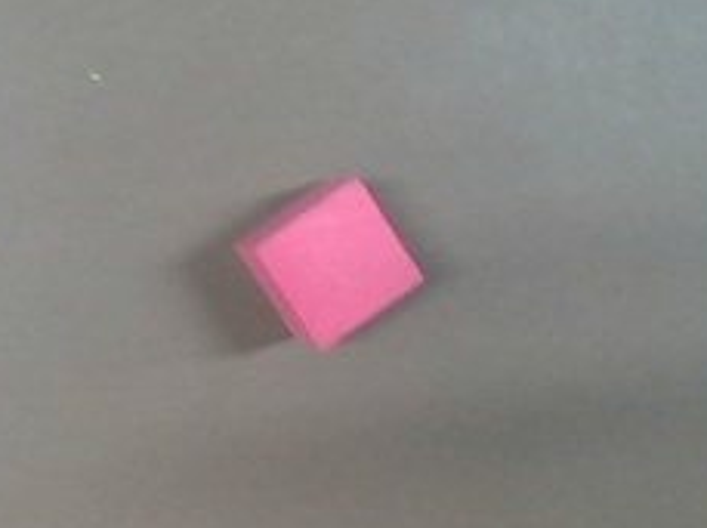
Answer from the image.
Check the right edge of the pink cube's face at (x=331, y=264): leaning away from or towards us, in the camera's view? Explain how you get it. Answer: Normal (right, down, forward): x=0.24, y=0.04, z=-0.97
Result: away from us
